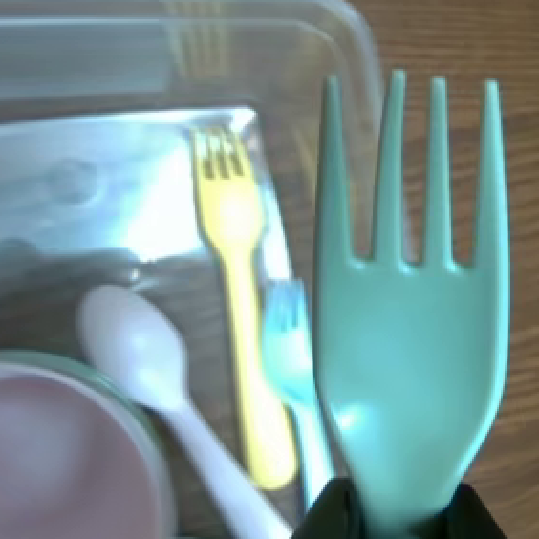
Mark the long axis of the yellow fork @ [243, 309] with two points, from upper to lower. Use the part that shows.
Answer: [217, 128] and [269, 490]
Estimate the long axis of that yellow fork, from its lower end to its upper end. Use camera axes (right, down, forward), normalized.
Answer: [-0.13, -0.99, -0.09]
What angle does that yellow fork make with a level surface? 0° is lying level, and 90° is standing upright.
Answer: 3°.
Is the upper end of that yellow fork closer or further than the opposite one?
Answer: Closer.
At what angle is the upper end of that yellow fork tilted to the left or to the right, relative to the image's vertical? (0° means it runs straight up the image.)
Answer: 8° left.
